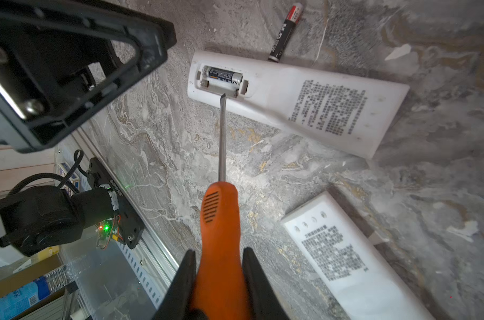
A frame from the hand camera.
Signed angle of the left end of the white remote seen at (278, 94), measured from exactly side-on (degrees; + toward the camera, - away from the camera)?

-18

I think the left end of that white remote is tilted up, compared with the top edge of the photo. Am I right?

Yep.

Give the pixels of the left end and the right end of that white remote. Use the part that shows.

(189, 67) and (390, 127)

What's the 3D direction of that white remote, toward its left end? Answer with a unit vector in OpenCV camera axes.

(-0.86, -0.42, 0.30)

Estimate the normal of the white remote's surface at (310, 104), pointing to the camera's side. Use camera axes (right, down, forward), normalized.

(-0.39, 0.16, -0.91)

